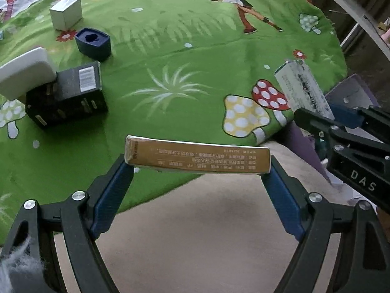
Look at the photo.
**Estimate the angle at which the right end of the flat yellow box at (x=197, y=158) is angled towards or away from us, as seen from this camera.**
9° away from us

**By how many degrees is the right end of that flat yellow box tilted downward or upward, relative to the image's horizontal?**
5° downward

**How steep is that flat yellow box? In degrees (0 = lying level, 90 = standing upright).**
2°

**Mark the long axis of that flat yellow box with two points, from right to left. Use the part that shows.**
(x=271, y=162) and (x=124, y=148)

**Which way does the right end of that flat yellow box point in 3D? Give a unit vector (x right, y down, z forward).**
(0.99, 0.10, 0.12)

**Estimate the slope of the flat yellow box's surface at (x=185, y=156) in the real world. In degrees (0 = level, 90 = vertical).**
13°

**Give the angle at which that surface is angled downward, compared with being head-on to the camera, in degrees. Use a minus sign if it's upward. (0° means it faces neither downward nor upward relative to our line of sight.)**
-5

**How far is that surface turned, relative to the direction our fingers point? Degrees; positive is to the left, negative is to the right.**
-9

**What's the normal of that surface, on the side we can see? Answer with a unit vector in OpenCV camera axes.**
(0.14, -0.13, -0.98)

